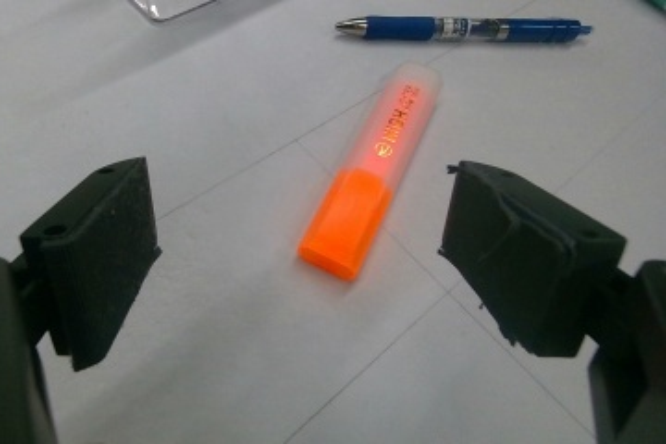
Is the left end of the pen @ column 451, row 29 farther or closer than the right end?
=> Closer.
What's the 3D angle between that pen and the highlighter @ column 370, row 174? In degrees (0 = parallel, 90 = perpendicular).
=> 59°.
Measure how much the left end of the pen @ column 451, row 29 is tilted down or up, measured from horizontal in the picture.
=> Up by 1°.
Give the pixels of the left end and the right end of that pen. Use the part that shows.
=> column 335, row 27 and column 591, row 31
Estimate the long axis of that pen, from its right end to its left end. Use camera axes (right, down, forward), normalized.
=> x=-0.98, y=0.02, z=-0.20
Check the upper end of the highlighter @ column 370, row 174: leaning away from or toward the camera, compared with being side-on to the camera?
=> Away.
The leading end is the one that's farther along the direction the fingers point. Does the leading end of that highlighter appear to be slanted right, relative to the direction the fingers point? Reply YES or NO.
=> YES
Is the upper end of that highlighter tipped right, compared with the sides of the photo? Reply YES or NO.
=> YES
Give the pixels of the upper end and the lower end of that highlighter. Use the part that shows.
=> column 425, row 68 and column 320, row 270
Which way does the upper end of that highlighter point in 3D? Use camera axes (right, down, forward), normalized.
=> x=0.41, y=-0.76, z=0.50
